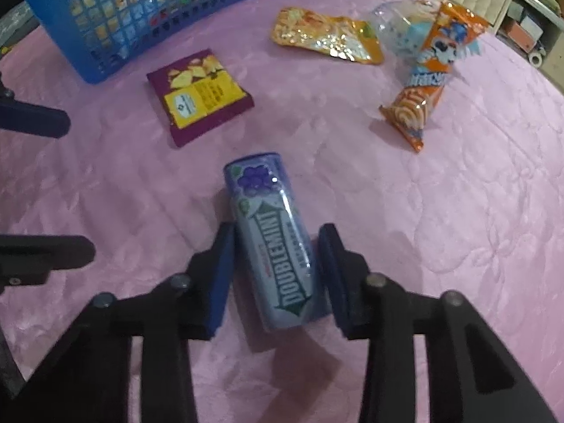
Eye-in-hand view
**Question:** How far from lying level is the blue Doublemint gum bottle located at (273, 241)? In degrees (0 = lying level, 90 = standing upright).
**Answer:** 3°.

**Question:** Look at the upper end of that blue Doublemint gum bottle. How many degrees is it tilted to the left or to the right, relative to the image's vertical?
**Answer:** Left by 17°.

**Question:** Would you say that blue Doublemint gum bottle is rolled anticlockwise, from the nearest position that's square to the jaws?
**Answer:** Yes.

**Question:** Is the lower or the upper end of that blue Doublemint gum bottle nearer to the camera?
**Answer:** Lower.

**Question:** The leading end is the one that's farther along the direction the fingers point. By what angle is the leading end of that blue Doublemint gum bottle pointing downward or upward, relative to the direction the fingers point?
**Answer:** Up by 47°.

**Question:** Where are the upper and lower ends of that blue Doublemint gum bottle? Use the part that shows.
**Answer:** (249, 155) and (300, 326)

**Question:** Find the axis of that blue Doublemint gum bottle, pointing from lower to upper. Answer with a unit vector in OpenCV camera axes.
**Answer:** x=-0.29, y=-0.92, z=0.28

